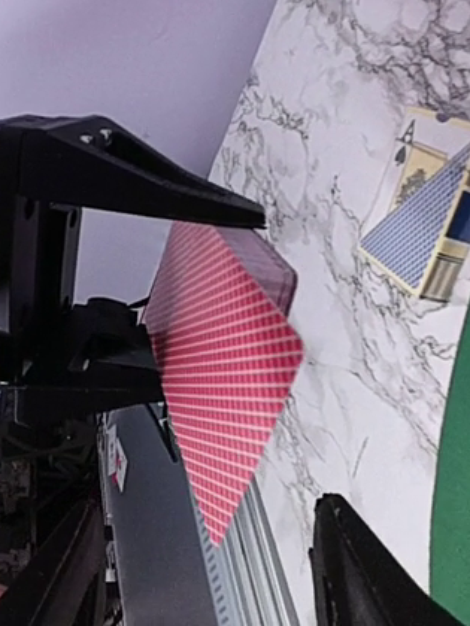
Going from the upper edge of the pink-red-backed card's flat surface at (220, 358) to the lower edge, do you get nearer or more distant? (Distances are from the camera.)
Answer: Nearer
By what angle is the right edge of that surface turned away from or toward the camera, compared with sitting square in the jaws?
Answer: 69 deg toward the camera
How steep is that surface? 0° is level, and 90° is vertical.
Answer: 2 deg
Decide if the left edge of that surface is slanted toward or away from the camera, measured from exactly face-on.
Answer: Away from the camera
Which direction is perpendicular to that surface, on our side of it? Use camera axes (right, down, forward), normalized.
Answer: [-0.92, -0.13, -0.38]
